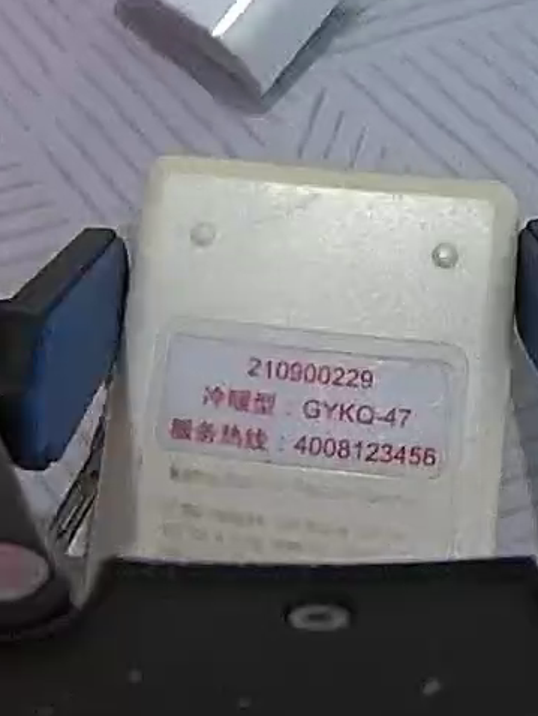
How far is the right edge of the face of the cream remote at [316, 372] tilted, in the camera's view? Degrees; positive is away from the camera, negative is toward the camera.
-2
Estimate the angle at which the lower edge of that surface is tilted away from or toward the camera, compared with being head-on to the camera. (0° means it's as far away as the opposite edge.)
2° toward the camera
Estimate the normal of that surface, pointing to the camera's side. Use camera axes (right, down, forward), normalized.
(-0.08, -0.04, -1.00)
